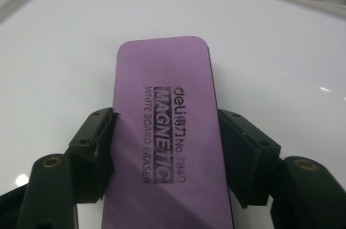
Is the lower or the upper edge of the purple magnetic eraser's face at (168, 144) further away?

upper

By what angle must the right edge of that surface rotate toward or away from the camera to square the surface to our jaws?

turn it away from the camera by 7°

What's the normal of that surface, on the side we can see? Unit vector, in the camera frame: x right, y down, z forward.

(0.02, -0.38, -0.93)

